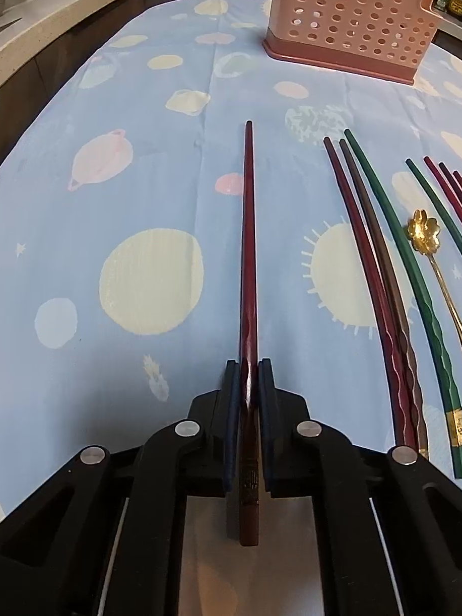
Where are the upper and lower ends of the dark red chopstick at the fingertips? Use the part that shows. column 248, row 121 and column 249, row 545
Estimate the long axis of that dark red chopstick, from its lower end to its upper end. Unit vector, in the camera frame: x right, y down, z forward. [0.02, -0.91, 0.41]
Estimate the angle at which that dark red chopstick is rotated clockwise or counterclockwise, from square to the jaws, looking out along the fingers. 0 deg
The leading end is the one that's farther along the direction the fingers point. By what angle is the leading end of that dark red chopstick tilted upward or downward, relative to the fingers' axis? 47 deg upward
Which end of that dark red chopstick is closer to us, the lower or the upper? the lower end
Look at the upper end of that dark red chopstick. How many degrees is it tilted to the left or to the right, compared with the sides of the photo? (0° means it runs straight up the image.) 0 deg
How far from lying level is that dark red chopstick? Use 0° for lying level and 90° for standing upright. 3 deg
